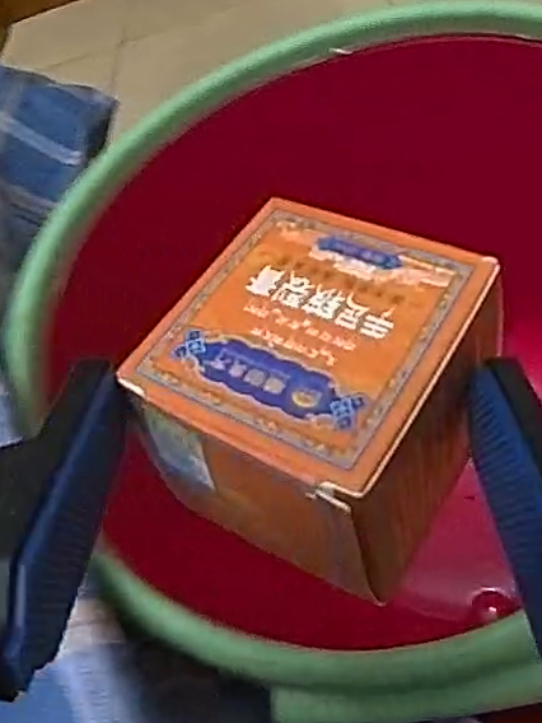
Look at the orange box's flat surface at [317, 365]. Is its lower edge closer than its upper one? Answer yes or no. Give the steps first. Normal (right, down, forward): x=-0.15, y=-0.56, z=-0.82
Result: Yes
